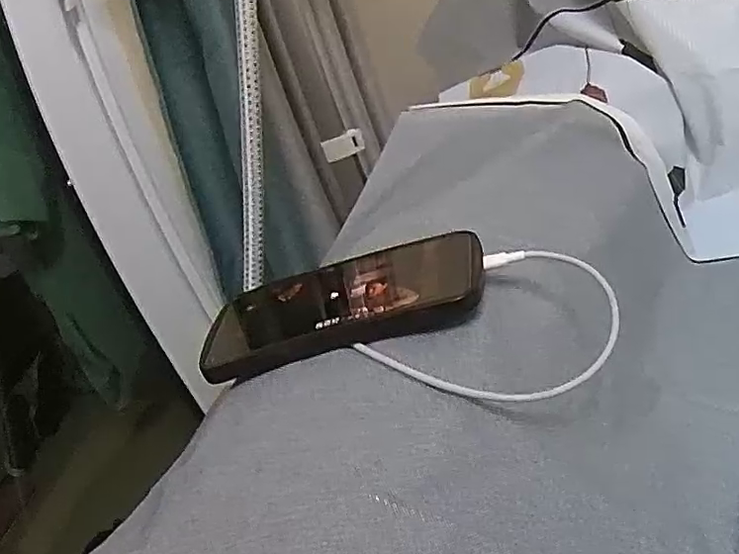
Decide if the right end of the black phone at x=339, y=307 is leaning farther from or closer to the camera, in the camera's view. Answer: closer
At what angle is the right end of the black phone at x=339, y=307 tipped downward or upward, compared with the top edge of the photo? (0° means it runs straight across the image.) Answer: 16° up
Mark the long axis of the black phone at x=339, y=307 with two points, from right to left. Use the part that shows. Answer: x=487, y=270 and x=196, y=352
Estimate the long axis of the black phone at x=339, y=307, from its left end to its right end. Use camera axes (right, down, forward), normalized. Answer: x=0.95, y=-0.22, z=-0.23
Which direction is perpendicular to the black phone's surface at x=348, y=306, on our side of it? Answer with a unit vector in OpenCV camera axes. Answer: x=-0.31, y=-0.82, z=-0.47
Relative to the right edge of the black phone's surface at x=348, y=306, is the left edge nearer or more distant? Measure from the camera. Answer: more distant
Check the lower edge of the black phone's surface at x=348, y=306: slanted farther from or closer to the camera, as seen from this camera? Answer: closer
